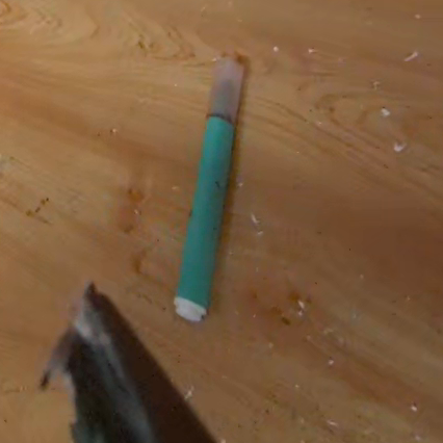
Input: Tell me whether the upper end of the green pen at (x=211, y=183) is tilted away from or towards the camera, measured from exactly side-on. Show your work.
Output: Ends: upper (x=231, y=55); lower (x=189, y=320)
Axis, lower to upper (right, down, forward): x=0.21, y=-0.93, z=0.32
Result: Away from the camera
